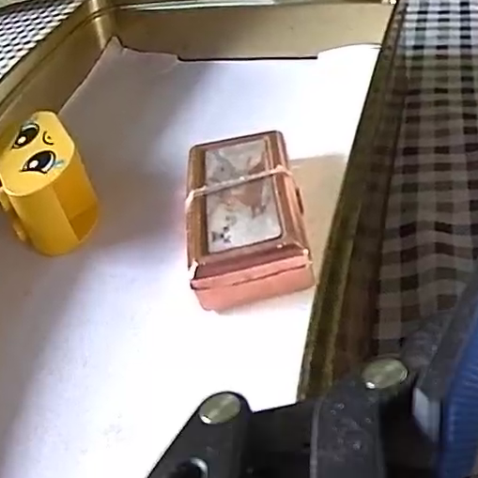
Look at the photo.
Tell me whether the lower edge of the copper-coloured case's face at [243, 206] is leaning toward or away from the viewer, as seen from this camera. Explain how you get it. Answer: Normal (right, down, forward): x=-0.25, y=-0.72, z=-0.65
Result: toward the viewer
